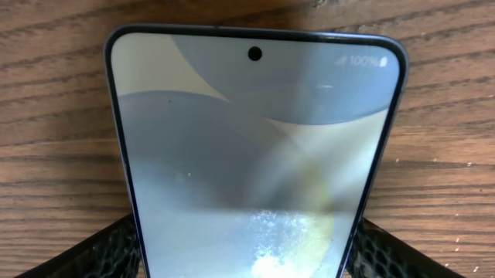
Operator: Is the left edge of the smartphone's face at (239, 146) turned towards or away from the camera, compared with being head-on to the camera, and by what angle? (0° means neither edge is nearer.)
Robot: Away from the camera by 4 degrees.
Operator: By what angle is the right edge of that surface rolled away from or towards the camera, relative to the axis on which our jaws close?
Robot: Towards the camera by 2 degrees.
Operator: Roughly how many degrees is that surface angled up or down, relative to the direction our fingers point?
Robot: Down by 1 degree.
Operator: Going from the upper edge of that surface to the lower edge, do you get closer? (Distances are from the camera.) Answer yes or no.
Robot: No.
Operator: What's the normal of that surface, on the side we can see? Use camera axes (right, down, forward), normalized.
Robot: (-0.04, 0.45, -0.89)
